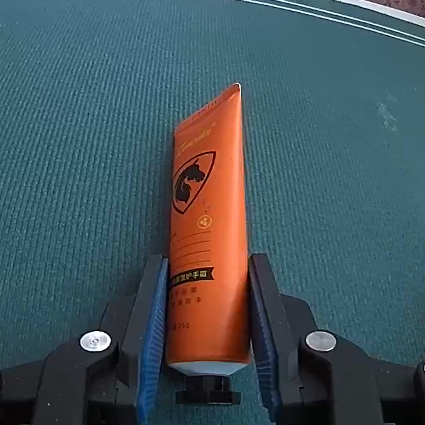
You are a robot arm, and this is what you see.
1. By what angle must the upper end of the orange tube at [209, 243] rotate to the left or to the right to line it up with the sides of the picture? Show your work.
Ends: upper [209, 83]; lower [209, 402]
Result: 0°
